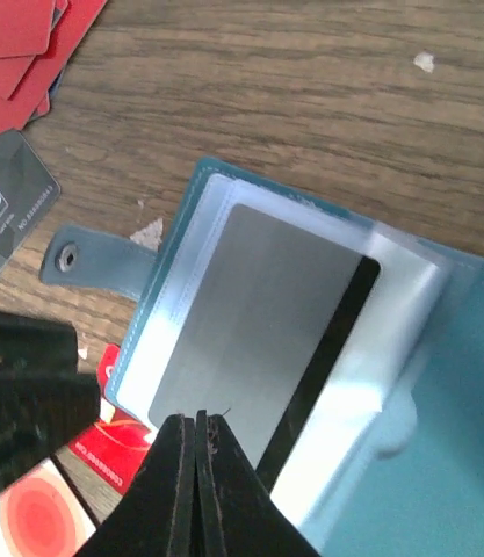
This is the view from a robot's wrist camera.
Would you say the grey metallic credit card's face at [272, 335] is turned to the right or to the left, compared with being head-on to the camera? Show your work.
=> Normal (right, down, forward): (-0.54, -0.06, -0.84)
Result: To the left
